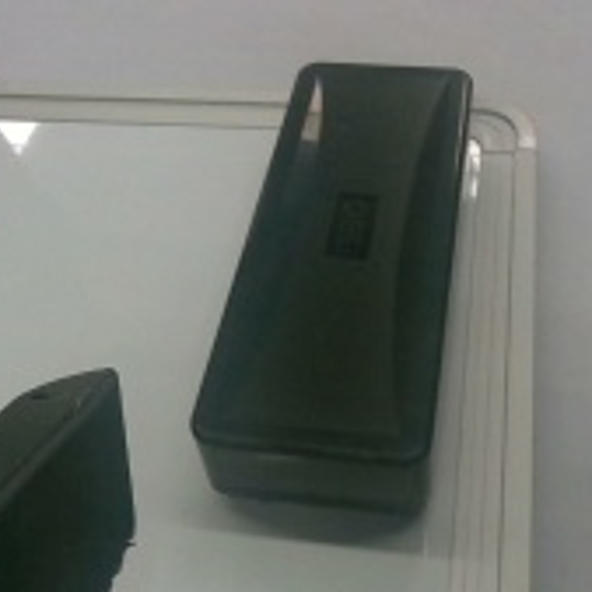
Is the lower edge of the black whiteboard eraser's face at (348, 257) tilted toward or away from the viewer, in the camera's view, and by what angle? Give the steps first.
Normal (right, down, forward): (-0.10, -0.63, -0.77)
Result: 42° toward the viewer

